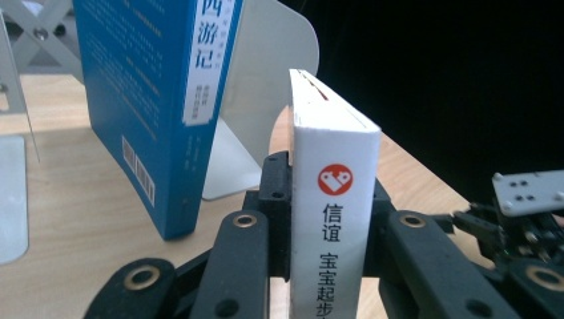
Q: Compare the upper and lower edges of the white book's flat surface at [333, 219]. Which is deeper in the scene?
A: Lower
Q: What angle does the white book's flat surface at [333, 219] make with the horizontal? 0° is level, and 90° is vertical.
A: 71°
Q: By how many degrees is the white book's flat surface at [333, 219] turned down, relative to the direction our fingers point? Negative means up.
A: 1
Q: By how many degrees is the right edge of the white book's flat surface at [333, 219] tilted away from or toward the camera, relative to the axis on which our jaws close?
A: 2° toward
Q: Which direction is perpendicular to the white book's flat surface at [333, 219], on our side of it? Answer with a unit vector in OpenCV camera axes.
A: (-0.05, 0.32, -0.95)
